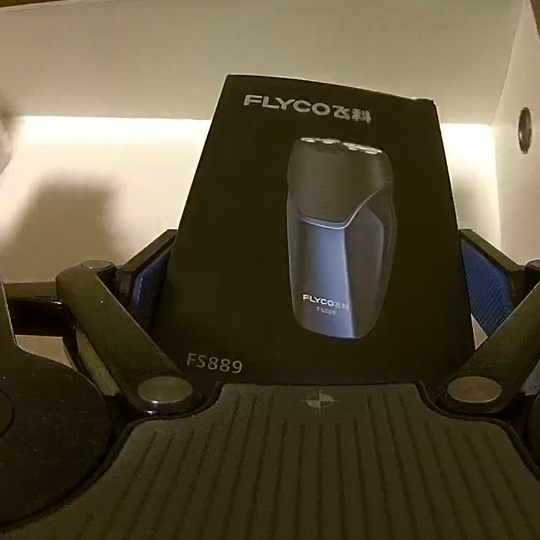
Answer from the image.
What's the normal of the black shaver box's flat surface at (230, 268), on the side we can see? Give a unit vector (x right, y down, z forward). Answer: (0.00, -0.50, -0.87)
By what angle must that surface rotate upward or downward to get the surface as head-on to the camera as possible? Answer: turn it down by 30 deg
